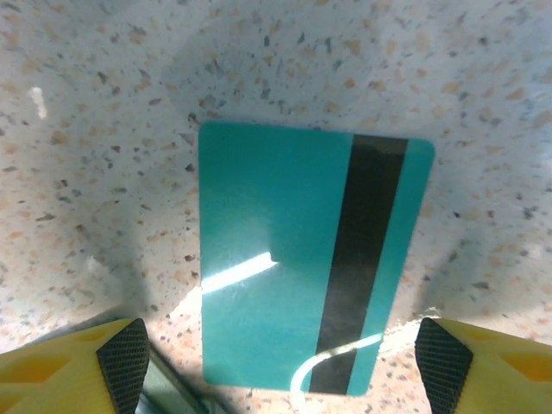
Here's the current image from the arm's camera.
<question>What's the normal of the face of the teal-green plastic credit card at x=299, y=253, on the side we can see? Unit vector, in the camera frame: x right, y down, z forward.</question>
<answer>[-0.03, 0.41, -0.91]</answer>
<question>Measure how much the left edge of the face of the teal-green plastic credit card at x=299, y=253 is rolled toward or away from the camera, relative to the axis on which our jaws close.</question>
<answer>Away from the camera by 1°.</answer>
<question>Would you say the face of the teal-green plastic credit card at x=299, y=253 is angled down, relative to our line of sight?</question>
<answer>Yes.</answer>
